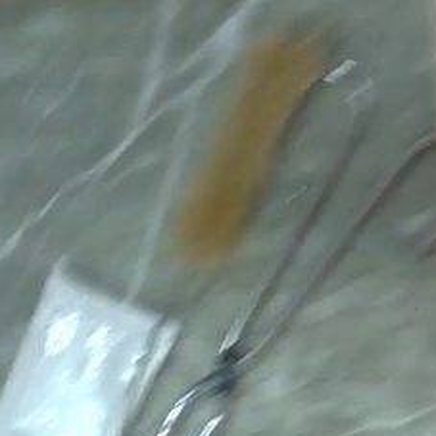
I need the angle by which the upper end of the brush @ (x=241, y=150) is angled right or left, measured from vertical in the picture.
right by 24 degrees
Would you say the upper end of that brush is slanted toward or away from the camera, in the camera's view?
away from the camera
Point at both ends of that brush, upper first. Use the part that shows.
(x=297, y=22) and (x=191, y=265)
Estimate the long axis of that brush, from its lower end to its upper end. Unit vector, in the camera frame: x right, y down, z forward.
(0.38, -0.91, 0.13)
